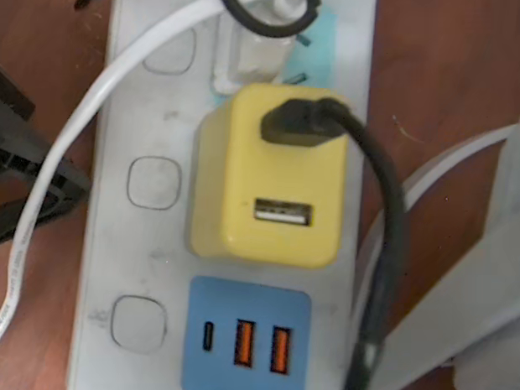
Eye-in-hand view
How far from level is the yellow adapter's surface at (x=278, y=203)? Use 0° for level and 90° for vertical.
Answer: 2°
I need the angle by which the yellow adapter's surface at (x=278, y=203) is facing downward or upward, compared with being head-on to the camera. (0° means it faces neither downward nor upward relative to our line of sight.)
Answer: 4° up
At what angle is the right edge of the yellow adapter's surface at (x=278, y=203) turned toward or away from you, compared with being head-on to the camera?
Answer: 16° away
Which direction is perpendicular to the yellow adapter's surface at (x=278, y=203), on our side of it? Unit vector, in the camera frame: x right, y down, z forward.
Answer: (0.25, -0.09, -0.97)
